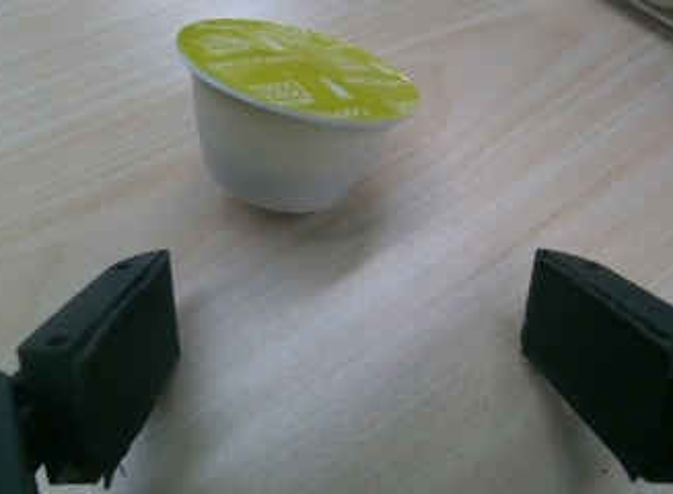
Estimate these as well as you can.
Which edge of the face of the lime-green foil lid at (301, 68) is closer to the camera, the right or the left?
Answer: The left edge
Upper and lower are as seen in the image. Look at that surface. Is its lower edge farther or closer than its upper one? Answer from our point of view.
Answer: Closer
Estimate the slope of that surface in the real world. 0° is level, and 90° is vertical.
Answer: 22 degrees
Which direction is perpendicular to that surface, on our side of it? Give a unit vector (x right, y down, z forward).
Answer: [0.28, -0.70, -0.65]
